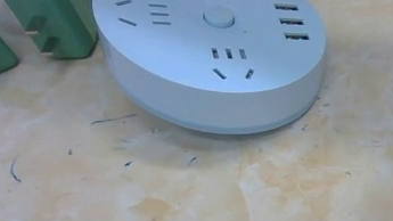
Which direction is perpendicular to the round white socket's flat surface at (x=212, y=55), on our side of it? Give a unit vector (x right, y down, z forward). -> x=-0.04, y=-0.71, z=-0.71
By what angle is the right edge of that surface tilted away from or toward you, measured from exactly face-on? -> 0°.
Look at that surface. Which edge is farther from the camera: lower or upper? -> The upper edge.
